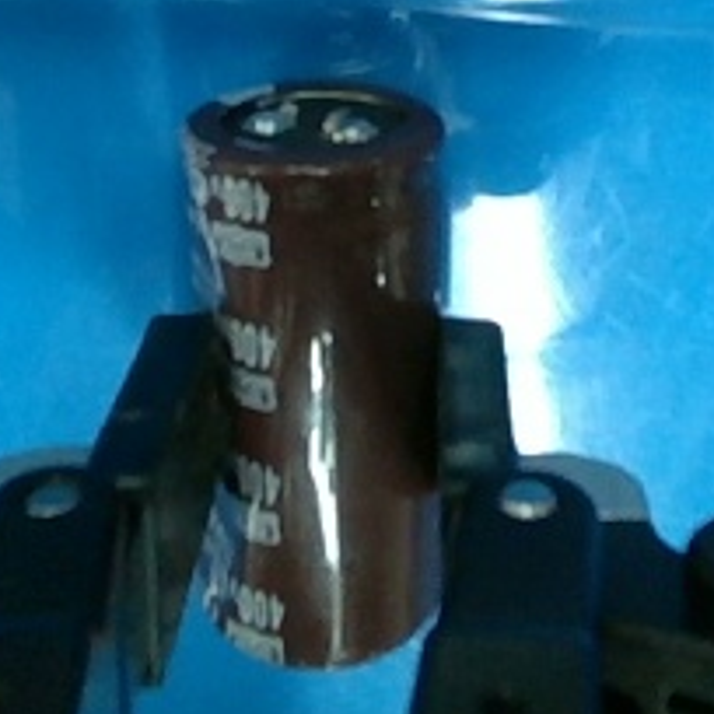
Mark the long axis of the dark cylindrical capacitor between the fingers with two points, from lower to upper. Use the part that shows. (342, 663) and (310, 84)
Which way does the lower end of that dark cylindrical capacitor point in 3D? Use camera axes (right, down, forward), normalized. [0.05, 0.89, 0.45]
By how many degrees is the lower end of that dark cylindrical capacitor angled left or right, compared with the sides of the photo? right by 3°
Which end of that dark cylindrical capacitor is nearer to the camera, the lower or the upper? the upper end
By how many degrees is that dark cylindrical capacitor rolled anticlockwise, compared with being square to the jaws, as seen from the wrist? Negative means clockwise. 1
